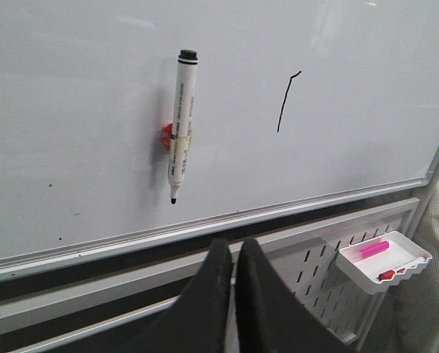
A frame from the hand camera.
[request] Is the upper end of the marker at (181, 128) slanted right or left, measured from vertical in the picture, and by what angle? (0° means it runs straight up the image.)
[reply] 6° right
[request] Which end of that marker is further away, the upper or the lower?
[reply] Lower
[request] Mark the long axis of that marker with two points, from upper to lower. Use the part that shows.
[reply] (189, 50) and (173, 204)
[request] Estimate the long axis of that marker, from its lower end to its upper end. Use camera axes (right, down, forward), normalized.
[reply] x=0.14, y=-0.88, z=-0.45
